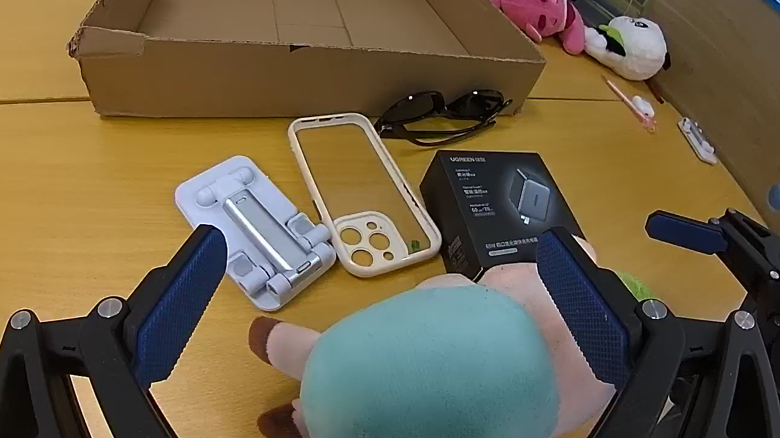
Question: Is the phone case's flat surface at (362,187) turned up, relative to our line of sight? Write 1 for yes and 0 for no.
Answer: 1

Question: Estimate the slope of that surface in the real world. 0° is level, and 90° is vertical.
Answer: 3°

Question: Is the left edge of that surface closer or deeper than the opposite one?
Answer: closer

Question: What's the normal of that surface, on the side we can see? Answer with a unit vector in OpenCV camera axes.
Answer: x=0.25, y=-0.51, z=-0.82

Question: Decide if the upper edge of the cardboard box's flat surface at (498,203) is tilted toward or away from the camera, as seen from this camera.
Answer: away from the camera

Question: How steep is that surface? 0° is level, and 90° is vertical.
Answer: 0°

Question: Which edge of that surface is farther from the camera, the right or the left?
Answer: the right edge

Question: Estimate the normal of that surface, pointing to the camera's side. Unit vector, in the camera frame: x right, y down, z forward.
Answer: x=0.26, y=-0.54, z=-0.80

